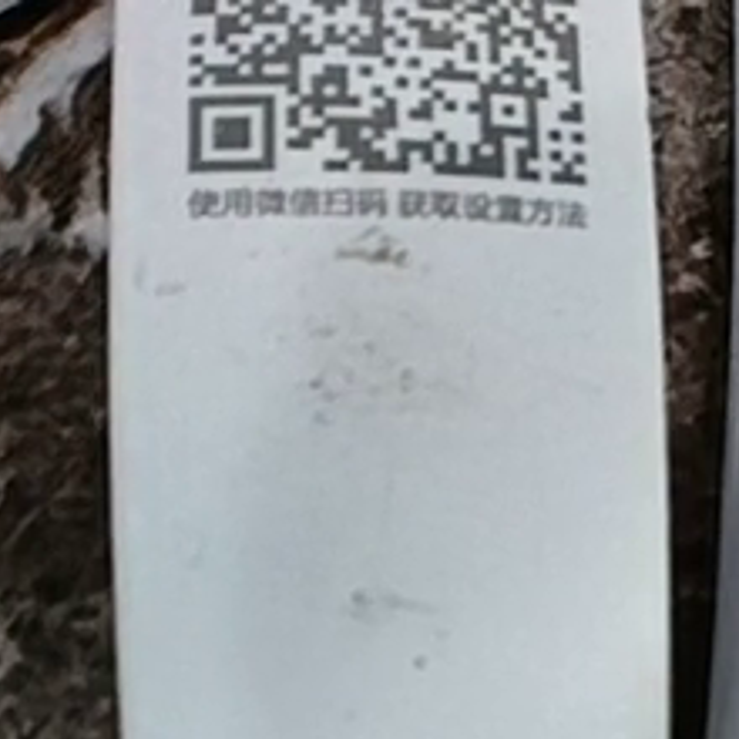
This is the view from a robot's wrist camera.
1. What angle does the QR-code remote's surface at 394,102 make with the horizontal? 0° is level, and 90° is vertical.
4 degrees.
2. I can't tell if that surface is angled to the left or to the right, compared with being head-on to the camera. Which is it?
To the right.
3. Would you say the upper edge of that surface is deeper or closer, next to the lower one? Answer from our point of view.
Deeper.
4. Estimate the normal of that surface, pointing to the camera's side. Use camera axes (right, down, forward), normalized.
(0.17, -0.18, -0.97)
